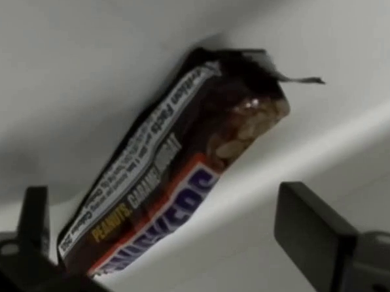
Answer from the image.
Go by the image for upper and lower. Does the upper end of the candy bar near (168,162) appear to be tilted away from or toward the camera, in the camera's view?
toward

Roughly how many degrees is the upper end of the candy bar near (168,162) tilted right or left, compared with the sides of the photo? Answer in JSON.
{"direction": "right", "degrees": 40}

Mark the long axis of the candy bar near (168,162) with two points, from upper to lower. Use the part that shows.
(269,41) and (73,275)

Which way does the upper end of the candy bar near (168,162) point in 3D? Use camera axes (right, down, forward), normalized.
x=0.55, y=-0.66, z=-0.52

